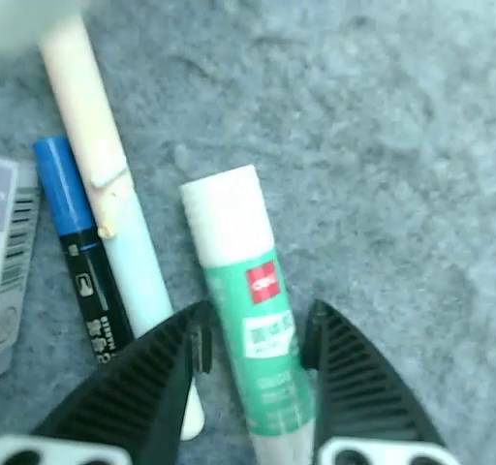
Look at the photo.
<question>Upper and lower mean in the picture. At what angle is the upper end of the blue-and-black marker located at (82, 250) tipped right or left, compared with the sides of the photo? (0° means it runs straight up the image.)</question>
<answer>17° left</answer>
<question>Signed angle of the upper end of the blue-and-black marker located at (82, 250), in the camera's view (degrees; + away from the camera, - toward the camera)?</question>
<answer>-2</answer>
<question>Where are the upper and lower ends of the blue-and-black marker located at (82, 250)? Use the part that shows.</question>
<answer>(48, 138) and (115, 358)</answer>
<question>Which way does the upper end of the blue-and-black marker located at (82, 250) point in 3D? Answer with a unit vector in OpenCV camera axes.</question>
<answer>[-0.26, -0.96, -0.10]</answer>
